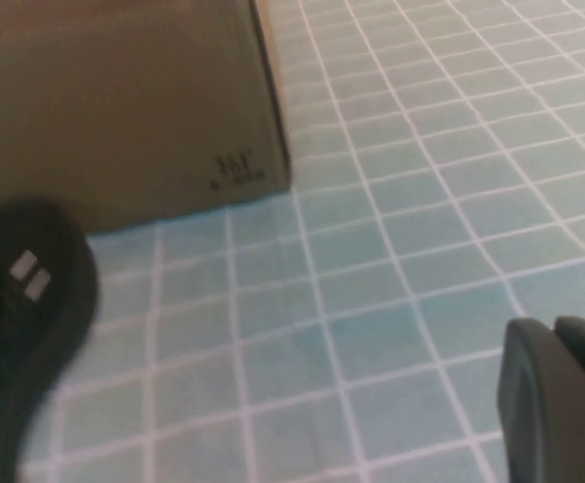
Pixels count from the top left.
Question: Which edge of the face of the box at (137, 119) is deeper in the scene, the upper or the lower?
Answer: the lower edge

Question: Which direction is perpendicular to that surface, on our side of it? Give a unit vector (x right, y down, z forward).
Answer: x=0.09, y=0.66, z=-0.74

